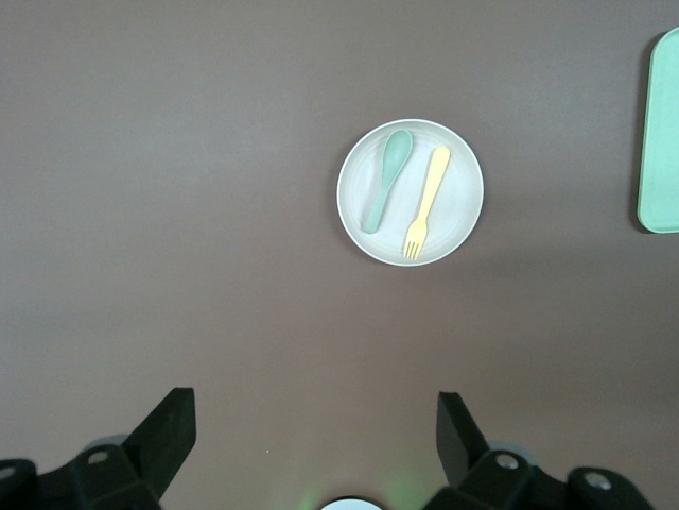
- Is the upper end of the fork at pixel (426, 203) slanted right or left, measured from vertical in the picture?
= right
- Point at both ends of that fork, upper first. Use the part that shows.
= (443, 146) and (409, 259)
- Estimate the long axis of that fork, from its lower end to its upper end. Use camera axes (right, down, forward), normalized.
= (0.26, -0.94, -0.21)
